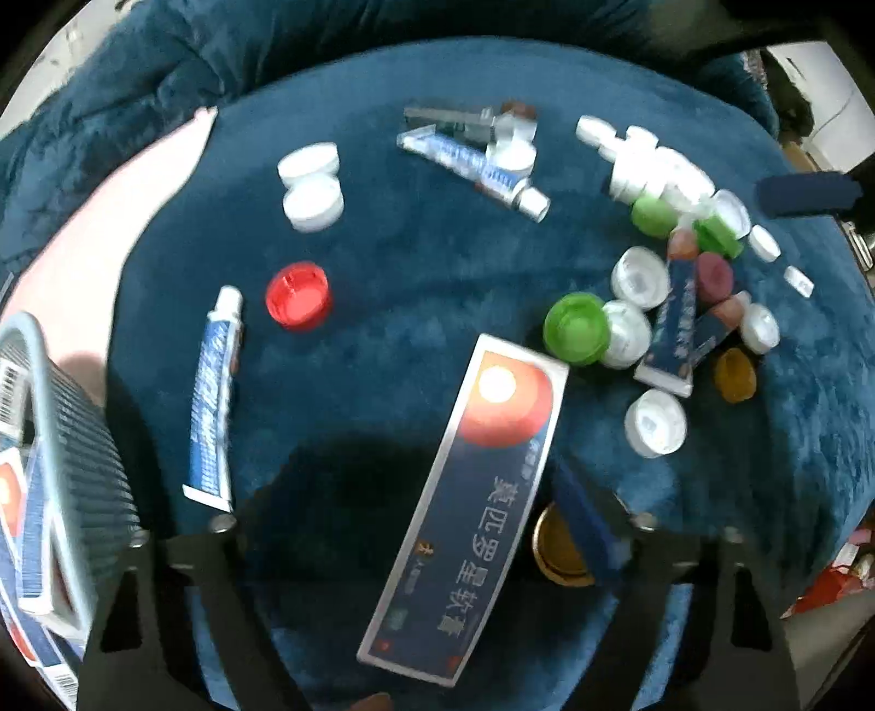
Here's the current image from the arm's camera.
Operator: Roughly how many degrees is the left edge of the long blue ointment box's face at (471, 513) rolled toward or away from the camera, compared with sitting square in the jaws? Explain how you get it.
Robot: Normal (right, down, forward): (0.00, -0.38, -0.93)
Line between the fingertips: (1.00, 0.01, 0.02)
Result: 1° away
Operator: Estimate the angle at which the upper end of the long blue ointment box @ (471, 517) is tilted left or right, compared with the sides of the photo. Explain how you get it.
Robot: Ends: upper (527, 346); lower (399, 678)
Result: 21° right
